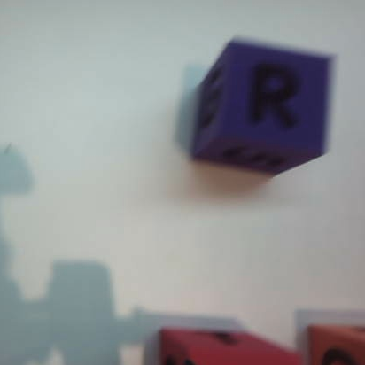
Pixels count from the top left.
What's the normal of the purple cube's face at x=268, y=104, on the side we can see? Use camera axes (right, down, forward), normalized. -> x=0.25, y=-0.20, z=-0.95
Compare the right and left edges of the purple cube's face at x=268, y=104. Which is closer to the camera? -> the left edge
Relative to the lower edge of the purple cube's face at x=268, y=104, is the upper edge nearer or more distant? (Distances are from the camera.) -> more distant
